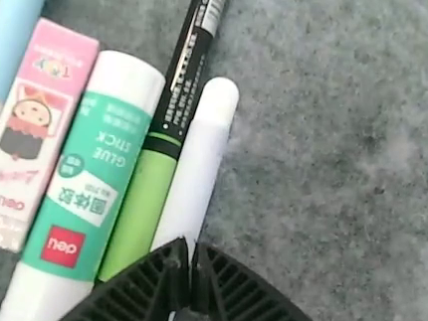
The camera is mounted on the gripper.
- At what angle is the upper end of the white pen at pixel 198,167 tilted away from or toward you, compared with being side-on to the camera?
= away by 7°
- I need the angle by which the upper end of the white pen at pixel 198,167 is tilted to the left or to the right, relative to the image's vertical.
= right by 17°
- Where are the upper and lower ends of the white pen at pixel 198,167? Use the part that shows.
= 225,78 and 171,255
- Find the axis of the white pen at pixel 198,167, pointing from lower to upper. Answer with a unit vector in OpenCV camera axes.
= x=0.28, y=-0.95, z=0.15
